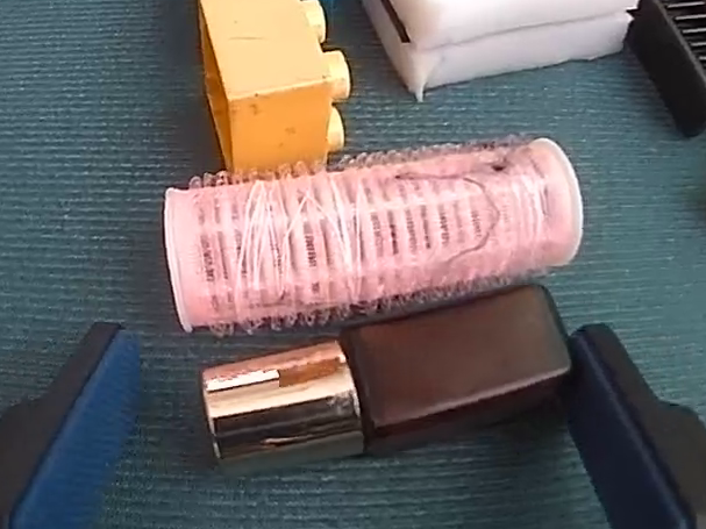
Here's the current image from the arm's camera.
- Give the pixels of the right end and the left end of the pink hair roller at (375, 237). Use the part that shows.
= (580, 194) and (169, 274)
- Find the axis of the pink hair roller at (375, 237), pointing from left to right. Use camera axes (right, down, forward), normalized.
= x=0.97, y=-0.19, z=0.12
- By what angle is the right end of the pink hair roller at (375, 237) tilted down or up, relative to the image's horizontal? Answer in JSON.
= {"direction": "up", "degrees": 11}
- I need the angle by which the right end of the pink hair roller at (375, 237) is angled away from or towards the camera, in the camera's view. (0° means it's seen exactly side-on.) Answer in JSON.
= {"direction": "away", "degrees": 10}
